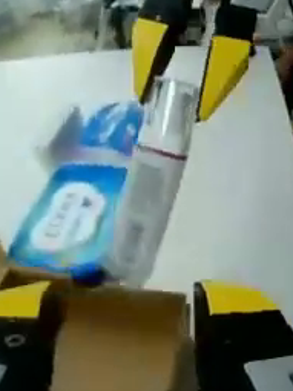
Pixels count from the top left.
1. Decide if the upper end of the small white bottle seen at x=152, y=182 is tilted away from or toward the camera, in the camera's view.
Toward the camera.
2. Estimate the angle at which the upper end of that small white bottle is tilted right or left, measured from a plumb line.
Right by 25°.
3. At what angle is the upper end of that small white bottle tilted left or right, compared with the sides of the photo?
Right by 14°.
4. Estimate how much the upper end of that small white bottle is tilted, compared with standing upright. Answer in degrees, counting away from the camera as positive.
32
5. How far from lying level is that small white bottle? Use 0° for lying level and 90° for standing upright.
52°.
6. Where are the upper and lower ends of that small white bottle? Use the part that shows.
x=176, y=80 and x=126, y=284
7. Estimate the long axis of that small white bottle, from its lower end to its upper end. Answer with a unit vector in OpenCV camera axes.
(0.23, -0.95, -0.22)
